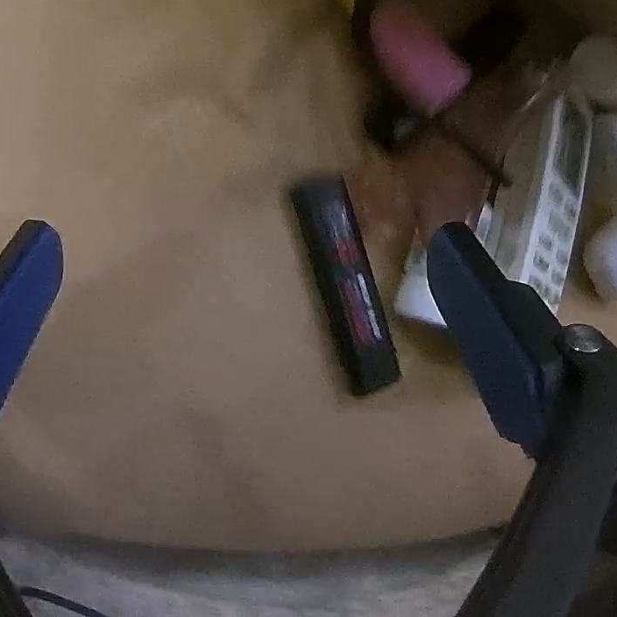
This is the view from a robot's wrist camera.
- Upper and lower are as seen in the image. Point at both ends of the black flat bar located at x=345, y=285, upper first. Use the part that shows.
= x=311, y=176 and x=377, y=393
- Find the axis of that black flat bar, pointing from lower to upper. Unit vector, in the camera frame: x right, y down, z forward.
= [-0.29, -0.93, -0.24]
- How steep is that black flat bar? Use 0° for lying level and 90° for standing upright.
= 3 deg.
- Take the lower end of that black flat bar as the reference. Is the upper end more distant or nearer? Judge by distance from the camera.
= Nearer.
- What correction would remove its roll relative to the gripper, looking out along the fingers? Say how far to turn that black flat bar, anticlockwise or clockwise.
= Turn it 19 deg clockwise.
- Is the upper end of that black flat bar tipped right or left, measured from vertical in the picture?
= Left.
